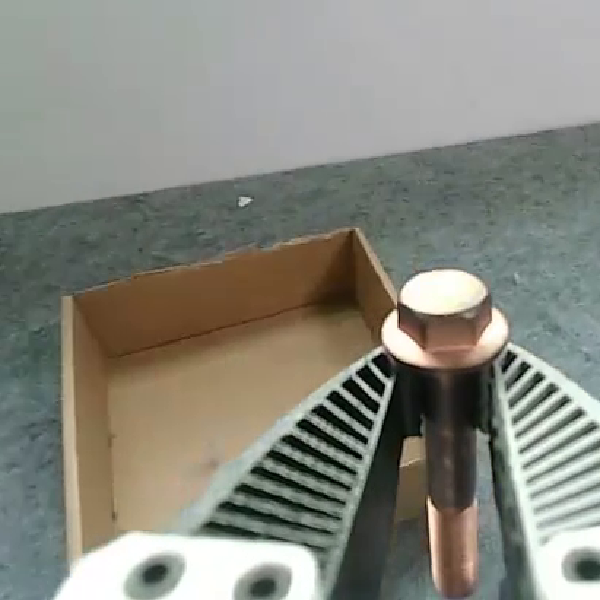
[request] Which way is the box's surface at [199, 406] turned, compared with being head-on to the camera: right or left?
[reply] Left.
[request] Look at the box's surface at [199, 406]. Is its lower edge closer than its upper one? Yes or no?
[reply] Yes.
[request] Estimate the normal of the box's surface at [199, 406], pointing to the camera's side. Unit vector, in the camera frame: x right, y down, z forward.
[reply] x=-0.08, y=-0.71, z=-0.70
